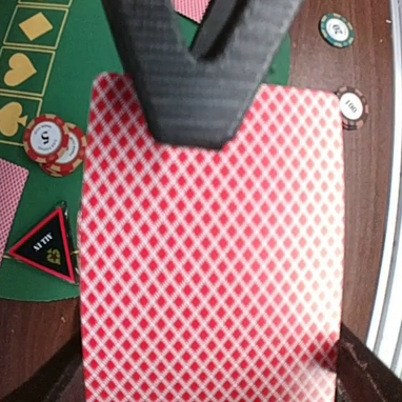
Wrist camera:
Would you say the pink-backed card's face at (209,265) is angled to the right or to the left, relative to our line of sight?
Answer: right
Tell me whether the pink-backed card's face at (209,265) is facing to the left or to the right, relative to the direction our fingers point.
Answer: right
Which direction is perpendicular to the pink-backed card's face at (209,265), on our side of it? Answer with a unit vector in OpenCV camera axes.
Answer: (0.13, -0.04, -0.99)
